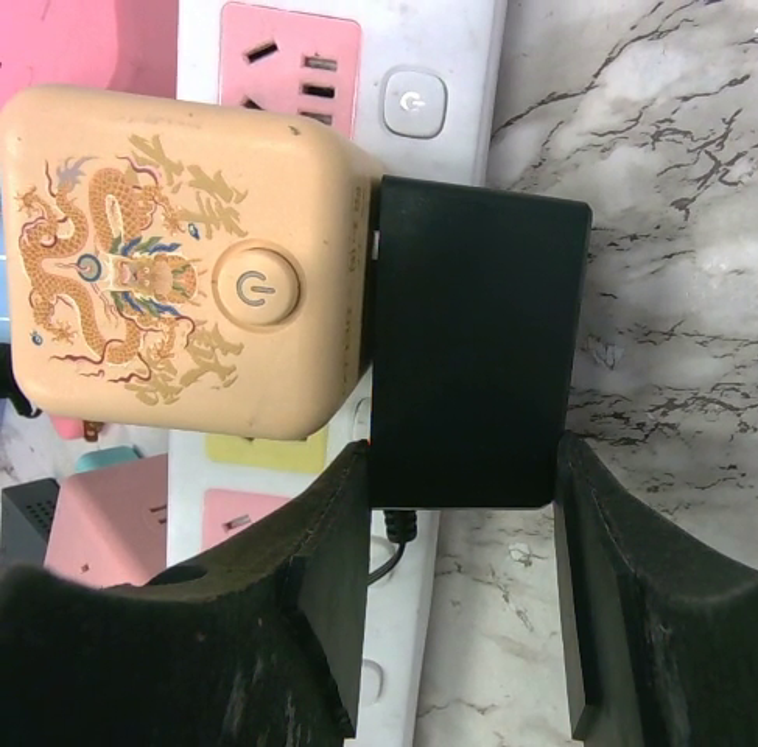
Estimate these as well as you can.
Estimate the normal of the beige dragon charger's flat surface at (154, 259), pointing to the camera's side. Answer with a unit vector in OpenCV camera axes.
[-0.15, 0.18, -0.97]
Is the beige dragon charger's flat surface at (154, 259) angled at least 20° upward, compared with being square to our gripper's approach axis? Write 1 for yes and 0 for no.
1
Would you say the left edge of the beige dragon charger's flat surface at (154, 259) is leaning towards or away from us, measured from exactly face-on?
Away
